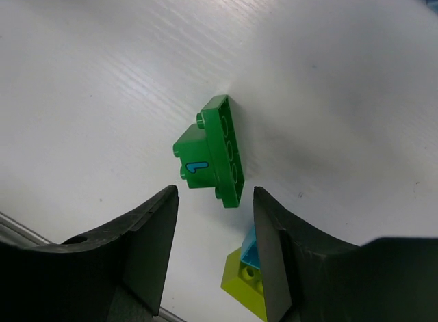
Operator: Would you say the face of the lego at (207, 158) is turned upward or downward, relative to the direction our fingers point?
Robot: up
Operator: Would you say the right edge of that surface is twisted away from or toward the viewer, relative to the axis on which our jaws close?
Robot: toward
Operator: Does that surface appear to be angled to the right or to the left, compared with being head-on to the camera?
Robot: left
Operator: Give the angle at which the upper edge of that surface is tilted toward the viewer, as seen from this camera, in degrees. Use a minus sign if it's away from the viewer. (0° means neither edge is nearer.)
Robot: 25
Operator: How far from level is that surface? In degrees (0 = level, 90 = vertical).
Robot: 4°
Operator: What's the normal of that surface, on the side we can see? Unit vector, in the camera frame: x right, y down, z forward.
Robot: [-0.24, 0.42, -0.88]
